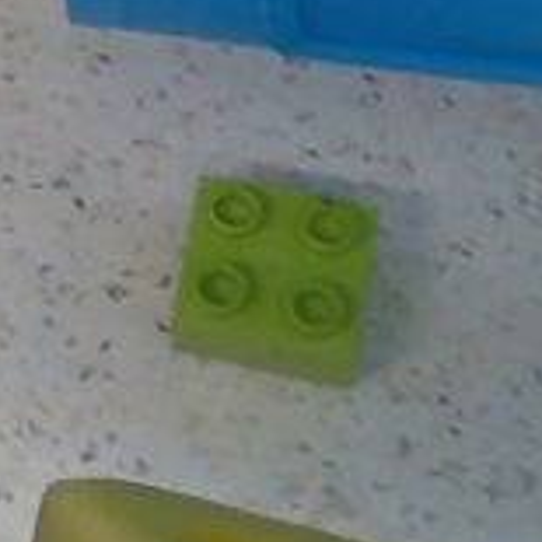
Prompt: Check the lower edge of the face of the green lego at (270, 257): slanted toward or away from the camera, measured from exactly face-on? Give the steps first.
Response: Normal (right, down, forward): [0.01, -0.33, -0.94]
Result: toward

